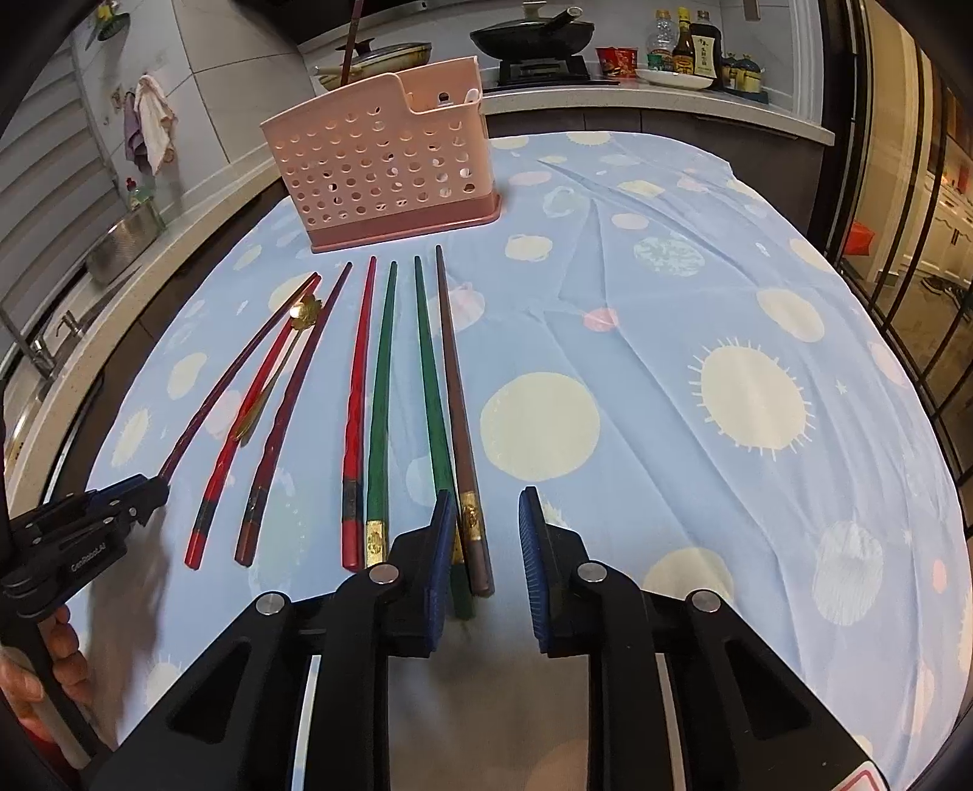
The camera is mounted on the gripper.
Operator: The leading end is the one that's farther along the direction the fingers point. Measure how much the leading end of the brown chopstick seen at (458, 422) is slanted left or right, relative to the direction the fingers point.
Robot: 11 degrees left
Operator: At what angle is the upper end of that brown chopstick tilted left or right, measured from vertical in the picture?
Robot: 7 degrees left
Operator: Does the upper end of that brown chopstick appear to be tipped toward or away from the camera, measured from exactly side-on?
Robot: Away
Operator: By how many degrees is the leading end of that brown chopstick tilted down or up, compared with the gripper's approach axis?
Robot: 36 degrees up
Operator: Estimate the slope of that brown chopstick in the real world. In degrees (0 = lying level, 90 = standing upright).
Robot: 1 degree
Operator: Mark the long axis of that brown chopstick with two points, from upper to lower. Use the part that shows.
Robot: (439, 246) and (483, 598)
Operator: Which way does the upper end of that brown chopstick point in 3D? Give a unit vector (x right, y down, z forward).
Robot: (-0.14, -0.75, 0.65)
